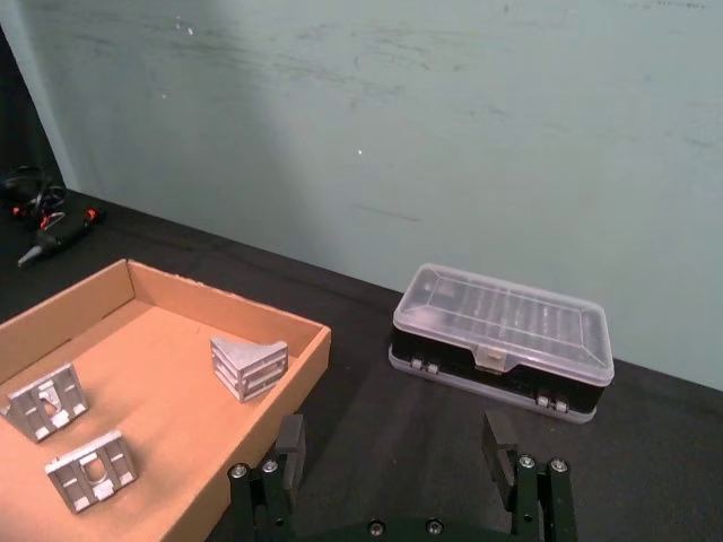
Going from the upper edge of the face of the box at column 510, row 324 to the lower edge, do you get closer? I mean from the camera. yes
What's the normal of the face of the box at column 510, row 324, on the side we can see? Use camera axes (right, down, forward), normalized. (0.07, -0.82, -0.56)
